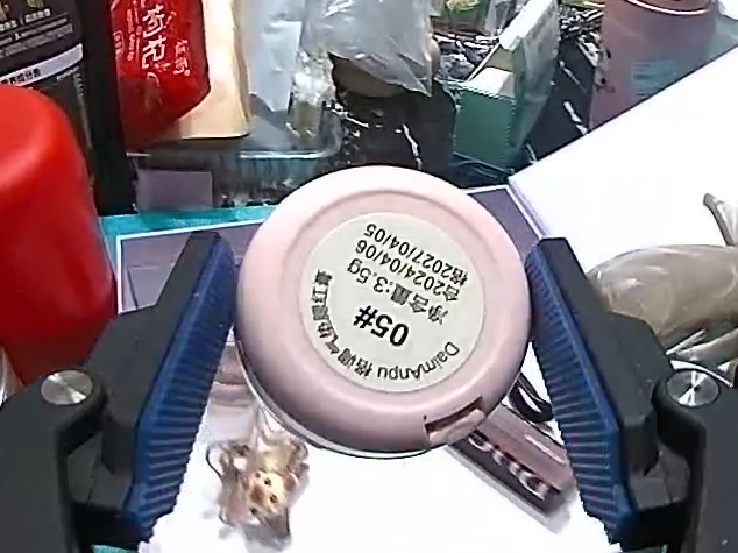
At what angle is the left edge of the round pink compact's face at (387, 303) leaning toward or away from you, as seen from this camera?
toward me by 11 deg
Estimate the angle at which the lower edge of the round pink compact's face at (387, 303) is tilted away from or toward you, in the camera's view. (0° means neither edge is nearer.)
toward me by 17 deg
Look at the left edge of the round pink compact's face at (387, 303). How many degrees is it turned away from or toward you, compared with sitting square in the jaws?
toward me by 9 deg
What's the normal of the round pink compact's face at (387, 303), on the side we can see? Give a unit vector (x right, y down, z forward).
(0.17, -0.32, -0.93)
